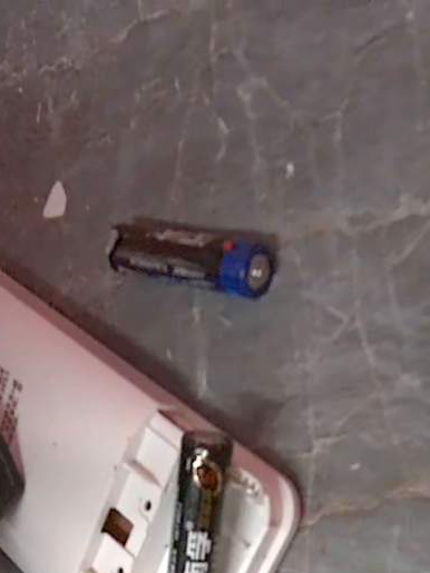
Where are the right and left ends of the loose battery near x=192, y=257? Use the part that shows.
x=273, y=275 and x=109, y=239
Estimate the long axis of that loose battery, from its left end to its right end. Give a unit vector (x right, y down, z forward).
[0.76, 0.16, -0.63]
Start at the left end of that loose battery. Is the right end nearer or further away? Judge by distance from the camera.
nearer
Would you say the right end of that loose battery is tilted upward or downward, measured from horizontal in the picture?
down
